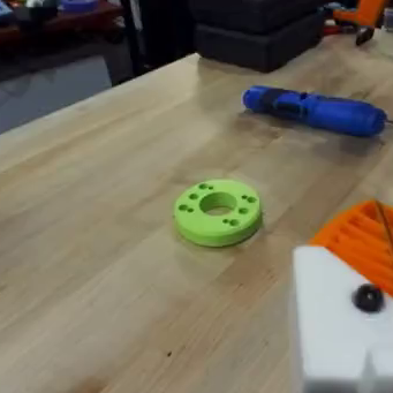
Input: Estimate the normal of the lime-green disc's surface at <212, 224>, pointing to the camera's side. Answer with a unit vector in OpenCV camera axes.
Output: (-0.12, -0.78, -0.61)
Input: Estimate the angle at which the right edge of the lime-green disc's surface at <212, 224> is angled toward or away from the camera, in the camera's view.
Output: toward by 8 deg
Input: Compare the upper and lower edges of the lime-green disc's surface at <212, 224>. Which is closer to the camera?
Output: lower
